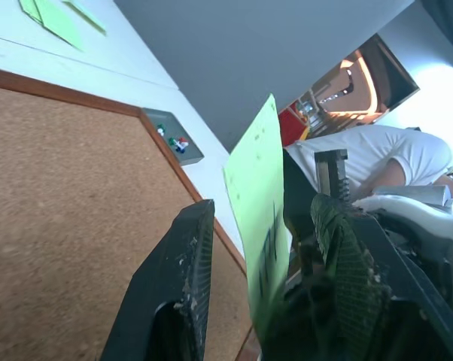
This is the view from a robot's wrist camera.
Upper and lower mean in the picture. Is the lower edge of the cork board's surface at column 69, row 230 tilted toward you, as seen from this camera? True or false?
true

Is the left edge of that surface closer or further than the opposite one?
closer

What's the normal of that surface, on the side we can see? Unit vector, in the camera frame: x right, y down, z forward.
x=0.74, y=-0.59, z=-0.31

